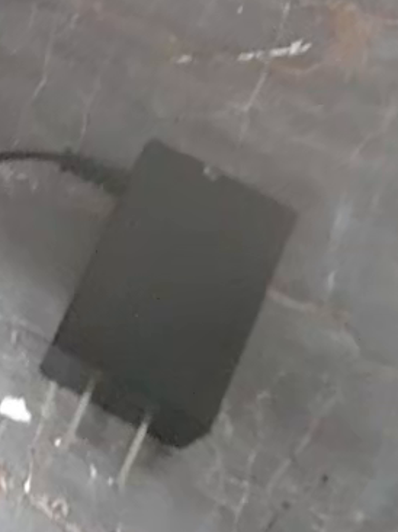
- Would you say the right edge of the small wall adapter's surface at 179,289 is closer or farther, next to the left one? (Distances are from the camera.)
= Farther.
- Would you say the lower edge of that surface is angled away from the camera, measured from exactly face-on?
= No.
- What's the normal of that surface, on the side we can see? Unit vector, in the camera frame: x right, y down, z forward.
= (0.26, -0.32, -0.91)
